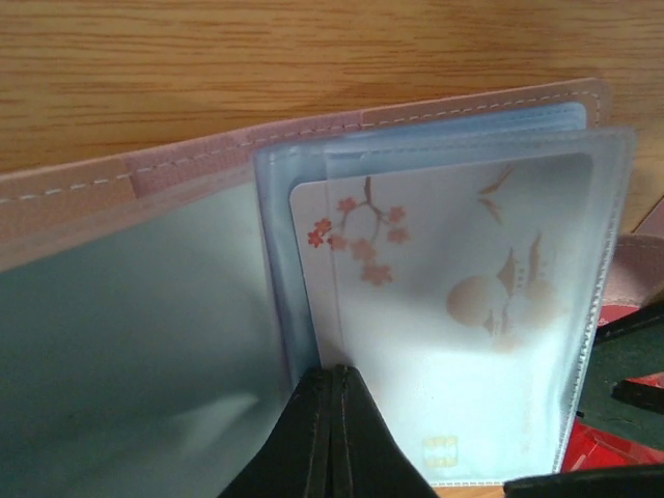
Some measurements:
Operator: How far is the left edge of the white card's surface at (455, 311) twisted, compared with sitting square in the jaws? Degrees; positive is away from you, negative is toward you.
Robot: -1
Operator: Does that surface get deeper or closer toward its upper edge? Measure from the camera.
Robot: Closer.
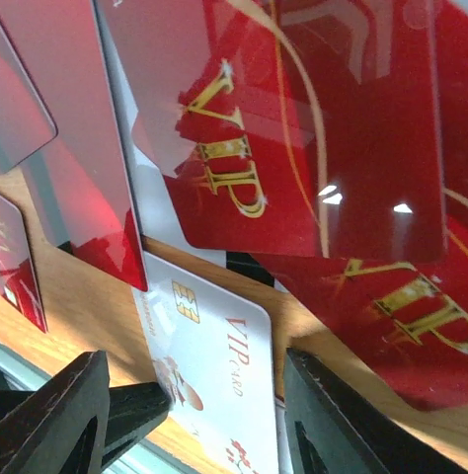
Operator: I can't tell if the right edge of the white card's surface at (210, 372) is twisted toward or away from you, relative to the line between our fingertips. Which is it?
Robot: Toward.
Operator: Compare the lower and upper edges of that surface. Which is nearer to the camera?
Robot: Upper.
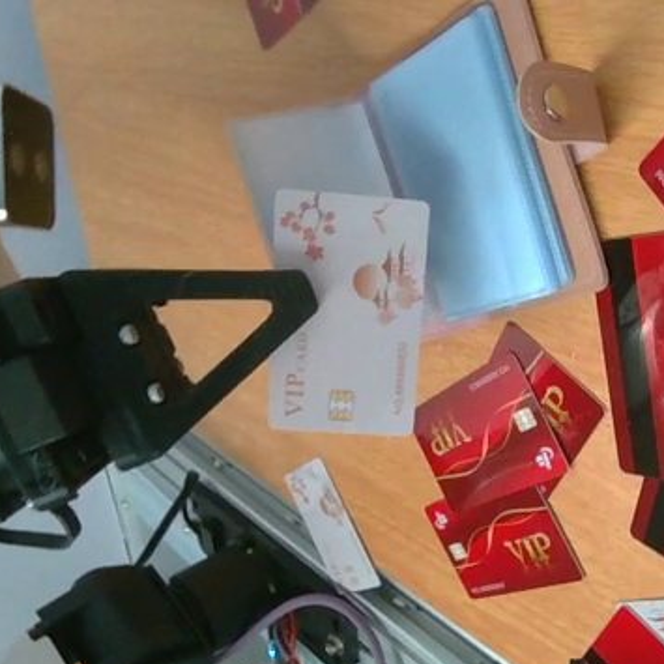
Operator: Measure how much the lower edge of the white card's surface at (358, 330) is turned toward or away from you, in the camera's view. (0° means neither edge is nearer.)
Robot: Away by 7°.
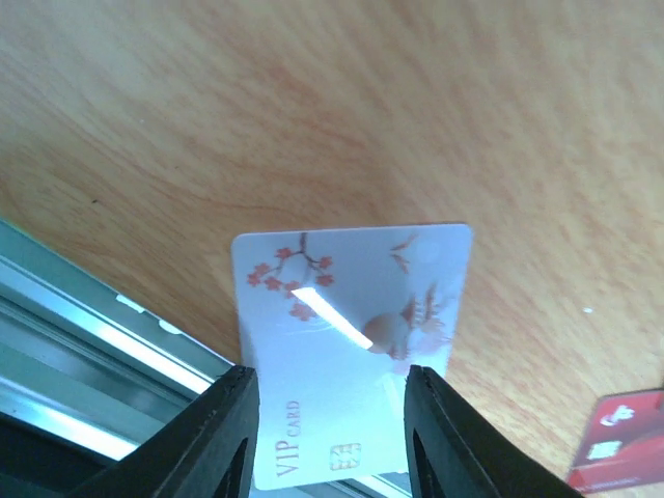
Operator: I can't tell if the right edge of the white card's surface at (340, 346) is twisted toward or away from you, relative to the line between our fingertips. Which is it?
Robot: Away.
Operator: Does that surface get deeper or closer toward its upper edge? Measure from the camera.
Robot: Closer.
